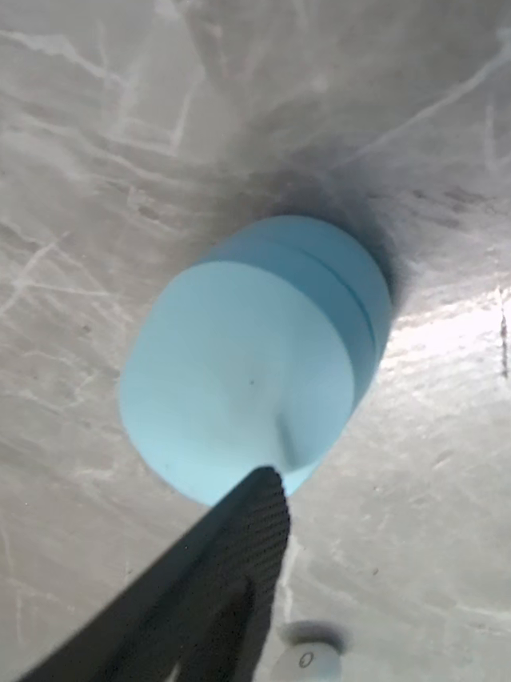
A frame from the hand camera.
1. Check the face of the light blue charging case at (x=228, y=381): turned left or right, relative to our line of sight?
left
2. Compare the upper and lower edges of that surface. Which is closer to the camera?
the upper edge
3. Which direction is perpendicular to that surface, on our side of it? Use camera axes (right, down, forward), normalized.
(-0.49, 0.56, -0.67)
